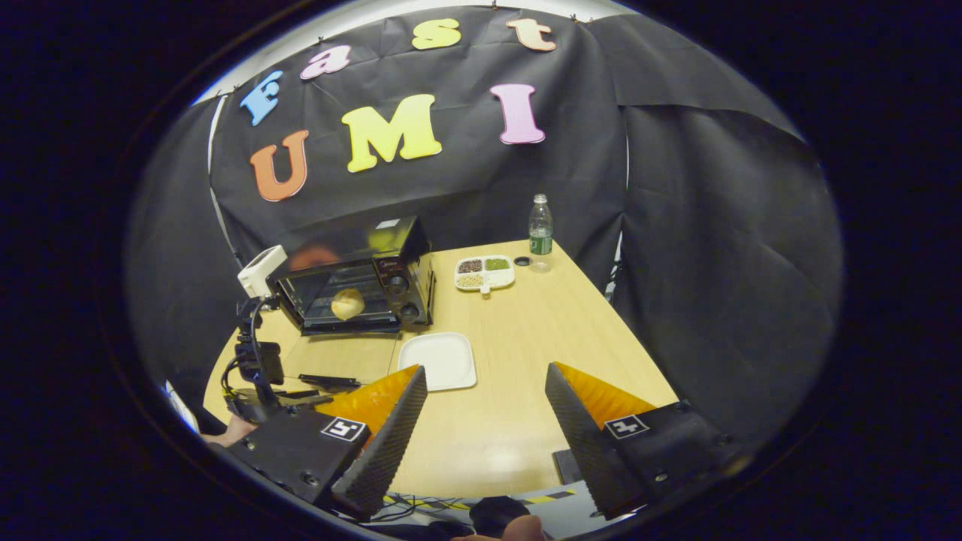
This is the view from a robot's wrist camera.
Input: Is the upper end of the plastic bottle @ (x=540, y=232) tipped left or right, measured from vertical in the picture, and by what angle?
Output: right by 1 degree
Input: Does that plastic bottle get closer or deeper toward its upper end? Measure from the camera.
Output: closer
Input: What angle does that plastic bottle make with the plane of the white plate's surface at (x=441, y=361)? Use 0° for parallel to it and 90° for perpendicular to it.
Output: 82 degrees
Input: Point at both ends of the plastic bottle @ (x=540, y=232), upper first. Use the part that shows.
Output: (x=540, y=194) and (x=539, y=271)
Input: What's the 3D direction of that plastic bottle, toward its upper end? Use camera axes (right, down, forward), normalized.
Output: (-0.06, -0.90, -0.43)
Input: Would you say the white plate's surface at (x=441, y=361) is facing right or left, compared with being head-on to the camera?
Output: left
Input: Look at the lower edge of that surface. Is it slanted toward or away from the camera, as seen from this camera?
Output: toward
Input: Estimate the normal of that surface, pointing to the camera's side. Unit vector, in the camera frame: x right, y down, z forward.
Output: (-0.15, -0.83, -0.53)
